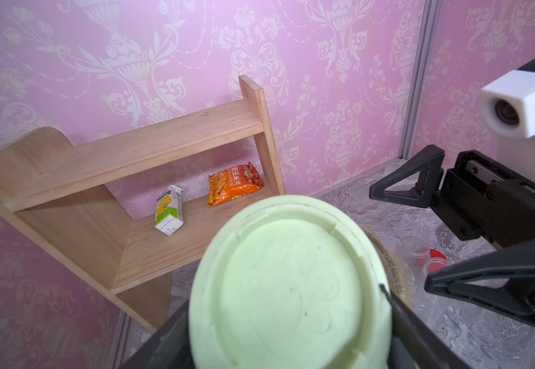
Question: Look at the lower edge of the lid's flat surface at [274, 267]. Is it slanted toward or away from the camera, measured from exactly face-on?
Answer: toward

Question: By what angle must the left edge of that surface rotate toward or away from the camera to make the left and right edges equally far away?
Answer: turn it toward the camera by 3°

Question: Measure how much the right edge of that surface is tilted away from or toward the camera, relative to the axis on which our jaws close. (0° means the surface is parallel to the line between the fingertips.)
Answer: away by 2°

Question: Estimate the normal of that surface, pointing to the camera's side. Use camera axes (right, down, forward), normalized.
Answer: (-0.08, -0.53, -0.85)

